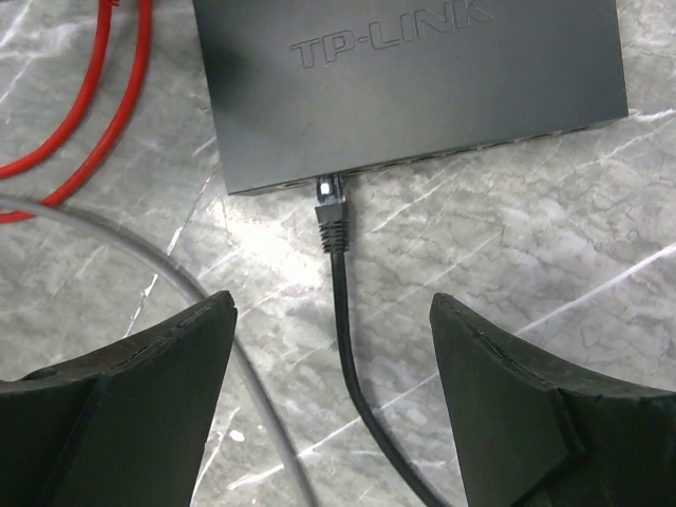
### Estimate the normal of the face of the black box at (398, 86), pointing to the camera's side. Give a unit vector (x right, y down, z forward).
(-0.24, 0.12, -0.96)

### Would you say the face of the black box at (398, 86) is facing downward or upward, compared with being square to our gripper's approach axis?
Upward

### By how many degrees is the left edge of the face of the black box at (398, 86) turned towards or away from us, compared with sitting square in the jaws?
Away from us by 12 deg

